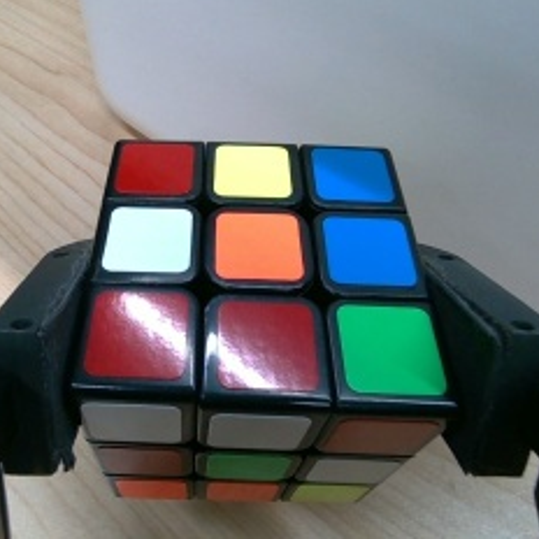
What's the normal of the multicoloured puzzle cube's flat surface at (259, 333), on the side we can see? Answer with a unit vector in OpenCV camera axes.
[0.11, -0.56, -0.82]
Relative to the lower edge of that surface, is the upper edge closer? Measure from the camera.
Nope.
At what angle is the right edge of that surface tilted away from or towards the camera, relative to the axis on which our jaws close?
0°.
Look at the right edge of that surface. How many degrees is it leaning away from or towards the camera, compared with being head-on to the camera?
Away from the camera by 6°.
